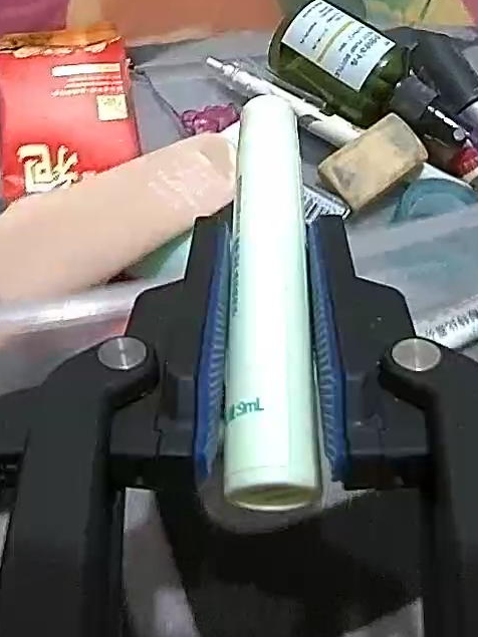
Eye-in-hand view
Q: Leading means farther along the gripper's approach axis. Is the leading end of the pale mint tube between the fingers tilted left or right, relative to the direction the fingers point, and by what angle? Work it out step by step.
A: Ends: upper (x=270, y=96); lower (x=270, y=511)
Axis, lower to upper (right, down, forward): (0.04, -0.81, 0.58)
Fingers: (0.04, -0.61, 0.79)
Result: 0°
